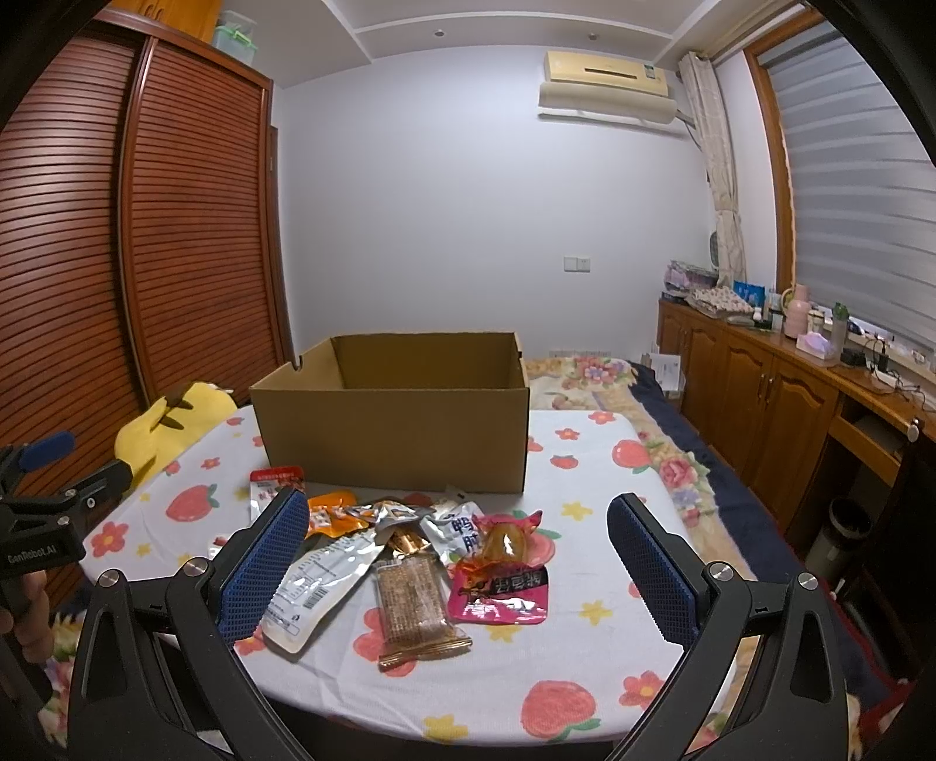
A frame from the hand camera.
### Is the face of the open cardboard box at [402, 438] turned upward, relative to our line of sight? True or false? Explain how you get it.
Normal (right, down, forward): (-0.06, 0.39, -0.92)
Result: False.

